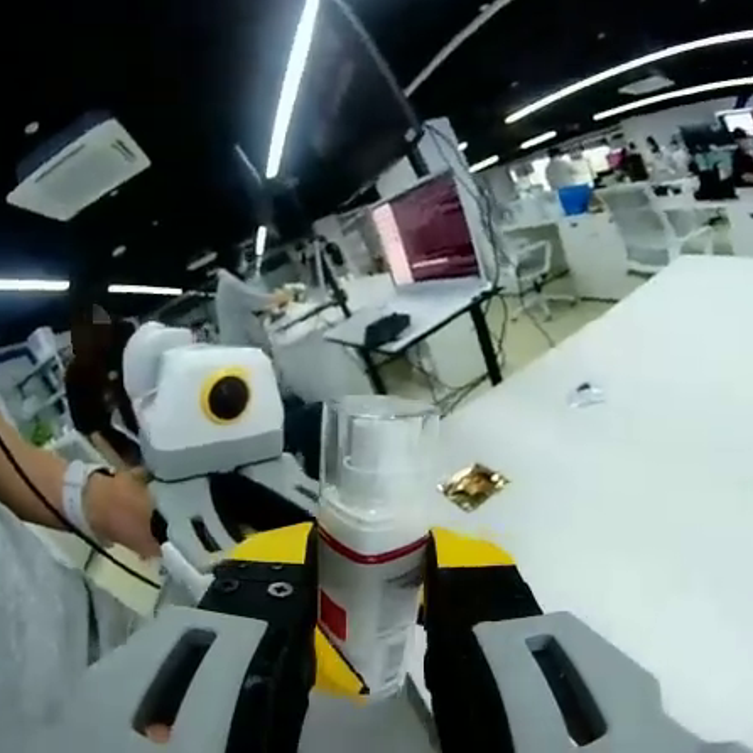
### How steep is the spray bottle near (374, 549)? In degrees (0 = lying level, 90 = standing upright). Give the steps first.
Ends: lower (366, 697); upper (380, 396)
Axis, upper to lower (right, down, forward): [-0.03, 1.00, 0.06]
Up: [-0.38, -0.87, -0.33]
Result: 61°

